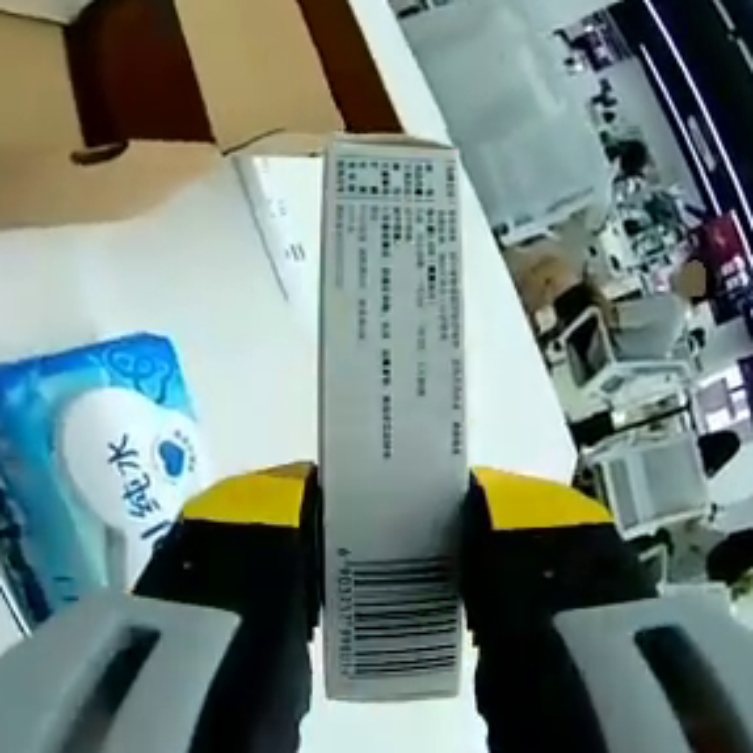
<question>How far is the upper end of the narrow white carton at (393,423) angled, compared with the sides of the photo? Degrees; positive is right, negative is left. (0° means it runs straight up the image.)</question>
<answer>0</answer>
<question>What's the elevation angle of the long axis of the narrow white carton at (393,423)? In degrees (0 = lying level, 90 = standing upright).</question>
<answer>15 degrees</answer>
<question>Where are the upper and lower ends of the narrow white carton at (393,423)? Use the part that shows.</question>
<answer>(390,139) and (391,700)</answer>
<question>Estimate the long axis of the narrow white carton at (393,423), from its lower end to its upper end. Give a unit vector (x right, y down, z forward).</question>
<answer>x=0.00, y=-1.00, z=-0.03</answer>
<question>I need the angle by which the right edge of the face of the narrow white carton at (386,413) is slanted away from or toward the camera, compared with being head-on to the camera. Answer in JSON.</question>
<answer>{"direction": "away", "degrees": 9}</answer>
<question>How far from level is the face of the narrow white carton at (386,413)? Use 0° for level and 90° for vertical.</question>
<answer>52 degrees</answer>
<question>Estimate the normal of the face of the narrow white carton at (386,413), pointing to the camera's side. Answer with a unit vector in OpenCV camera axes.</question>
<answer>x=0.13, y=0.03, z=-0.99</answer>
